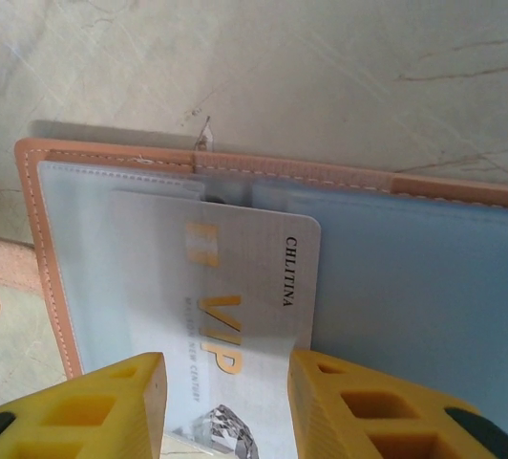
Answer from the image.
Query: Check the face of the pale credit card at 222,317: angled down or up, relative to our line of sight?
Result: down
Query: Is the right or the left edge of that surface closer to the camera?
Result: right
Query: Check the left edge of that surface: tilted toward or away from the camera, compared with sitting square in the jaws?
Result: away
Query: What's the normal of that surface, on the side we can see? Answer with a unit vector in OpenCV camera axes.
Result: [-0.34, 0.37, -0.87]
